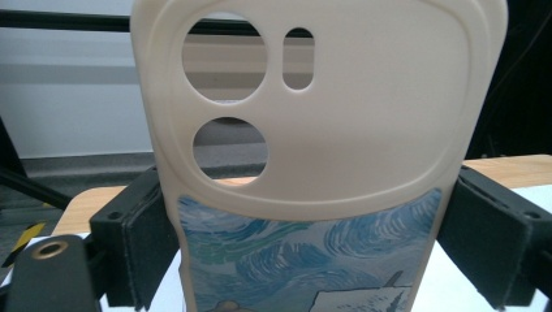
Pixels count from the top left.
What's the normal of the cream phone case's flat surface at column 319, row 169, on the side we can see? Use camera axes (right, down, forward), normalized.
x=0.05, y=0.35, z=-0.94
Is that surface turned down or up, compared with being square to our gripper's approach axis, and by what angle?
3 degrees down
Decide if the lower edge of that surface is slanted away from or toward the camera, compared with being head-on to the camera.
Away from the camera
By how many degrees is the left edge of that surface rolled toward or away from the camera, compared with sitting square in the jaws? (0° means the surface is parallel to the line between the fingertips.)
3 degrees toward the camera
